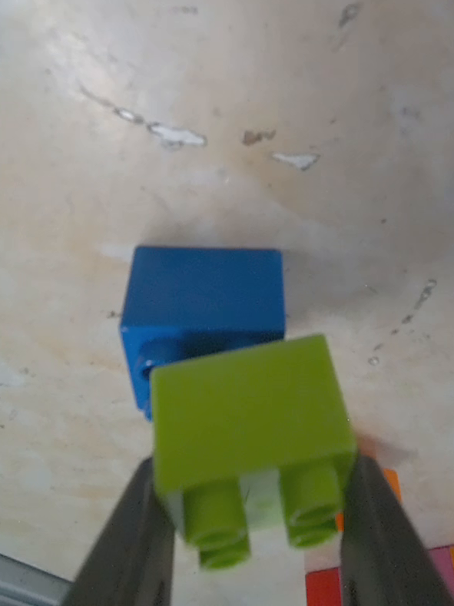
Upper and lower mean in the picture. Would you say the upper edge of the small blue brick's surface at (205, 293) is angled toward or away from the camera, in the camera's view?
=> Away from the camera
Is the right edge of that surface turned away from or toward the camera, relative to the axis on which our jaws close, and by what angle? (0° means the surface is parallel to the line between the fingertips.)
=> 5° away from the camera
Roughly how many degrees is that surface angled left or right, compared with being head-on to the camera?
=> 1° right
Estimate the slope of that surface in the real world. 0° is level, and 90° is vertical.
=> 88°
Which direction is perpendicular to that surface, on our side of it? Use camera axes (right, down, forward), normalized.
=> x=0.04, y=-0.54, z=-0.84
